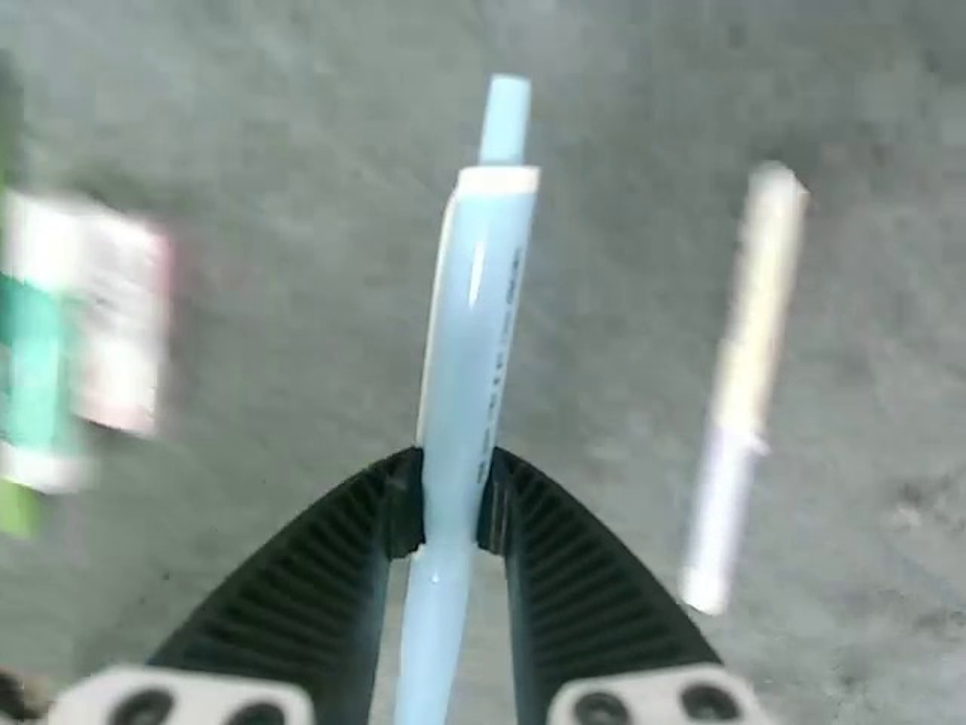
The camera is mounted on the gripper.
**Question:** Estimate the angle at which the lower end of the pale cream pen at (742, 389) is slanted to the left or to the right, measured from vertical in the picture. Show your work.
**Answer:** Ends: lower (697, 611); upper (789, 163)
Result: 12 degrees left.

